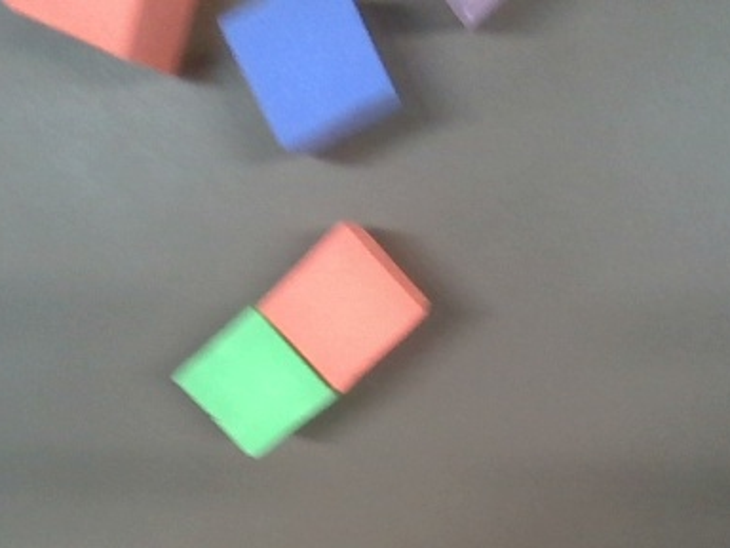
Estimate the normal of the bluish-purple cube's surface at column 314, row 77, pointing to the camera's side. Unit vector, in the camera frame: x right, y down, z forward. x=-0.13, y=0.06, z=-0.99
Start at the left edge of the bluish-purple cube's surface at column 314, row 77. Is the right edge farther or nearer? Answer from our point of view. nearer
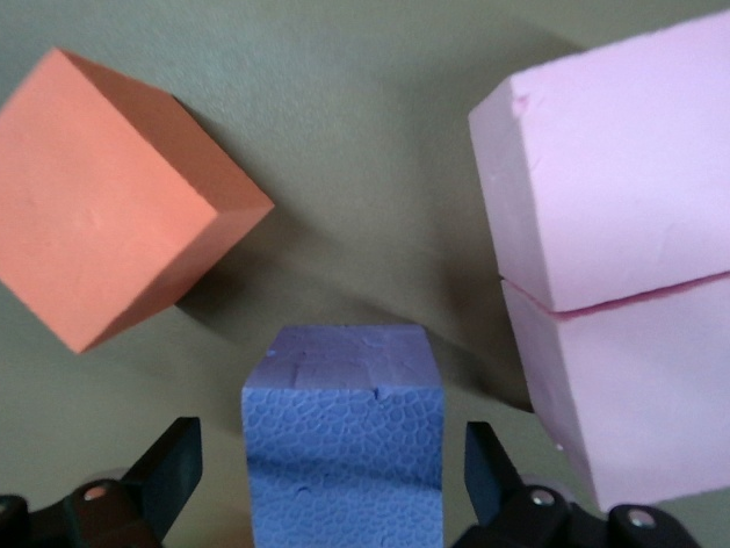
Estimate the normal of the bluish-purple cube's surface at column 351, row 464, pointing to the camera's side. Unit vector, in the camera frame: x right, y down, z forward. x=-0.04, y=0.18, z=-0.98
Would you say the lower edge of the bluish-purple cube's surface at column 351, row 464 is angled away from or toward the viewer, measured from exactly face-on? away
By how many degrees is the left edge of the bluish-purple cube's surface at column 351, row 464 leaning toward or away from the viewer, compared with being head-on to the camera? 4 degrees away
